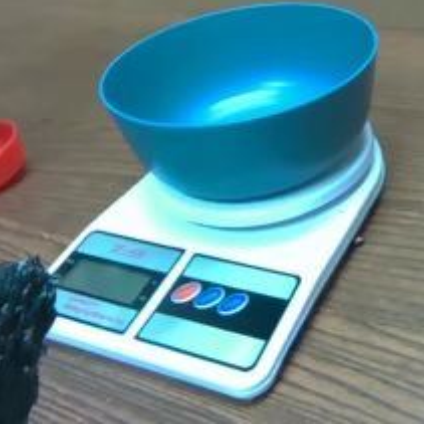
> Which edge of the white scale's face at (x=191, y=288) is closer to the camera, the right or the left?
right
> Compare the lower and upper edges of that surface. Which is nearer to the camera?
lower
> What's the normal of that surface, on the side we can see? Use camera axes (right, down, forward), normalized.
[-0.27, -0.71, -0.65]
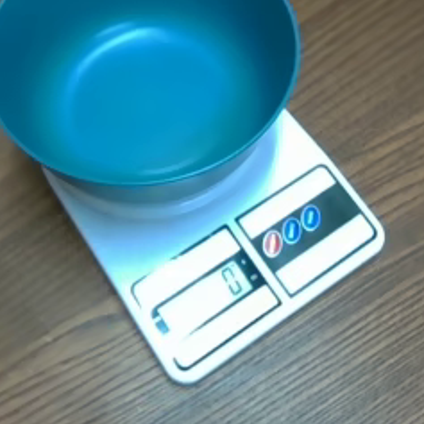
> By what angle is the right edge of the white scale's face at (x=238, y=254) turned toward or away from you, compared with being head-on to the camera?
7 deg away
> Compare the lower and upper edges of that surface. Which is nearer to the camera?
lower
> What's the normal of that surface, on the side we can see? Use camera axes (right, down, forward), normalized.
[0.07, -0.30, -0.95]
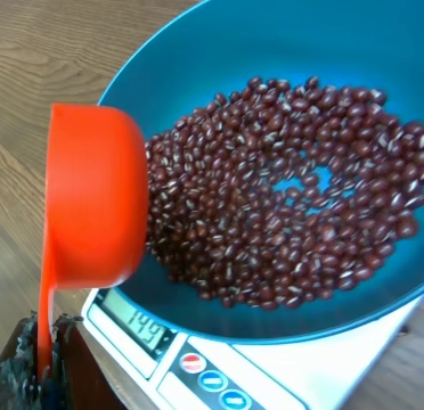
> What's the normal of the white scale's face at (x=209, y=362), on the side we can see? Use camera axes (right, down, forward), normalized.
[-0.39, -0.20, -0.90]
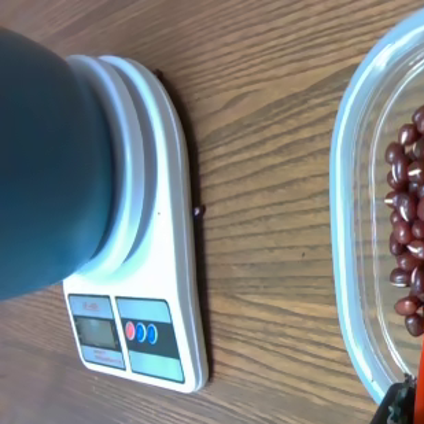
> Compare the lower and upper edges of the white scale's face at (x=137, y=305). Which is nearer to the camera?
upper
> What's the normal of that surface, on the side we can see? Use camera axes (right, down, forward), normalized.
[-0.83, 0.11, -0.55]
